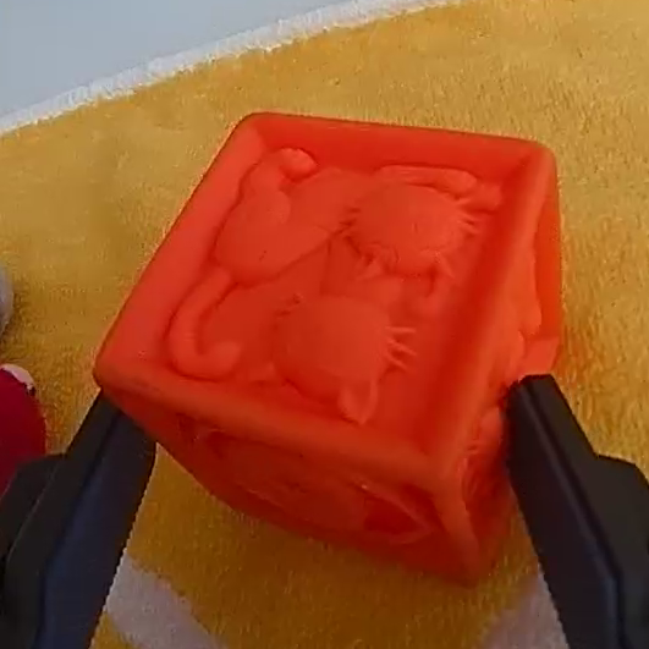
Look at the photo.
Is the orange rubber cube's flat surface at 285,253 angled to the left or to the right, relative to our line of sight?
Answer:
left
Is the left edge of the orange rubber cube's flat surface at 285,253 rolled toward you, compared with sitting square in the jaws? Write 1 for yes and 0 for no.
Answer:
0
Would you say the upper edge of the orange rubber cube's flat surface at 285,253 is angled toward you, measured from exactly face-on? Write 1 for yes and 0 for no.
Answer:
0
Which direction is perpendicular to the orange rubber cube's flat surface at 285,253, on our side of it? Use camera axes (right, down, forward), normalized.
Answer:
(-0.20, -0.50, -0.84)
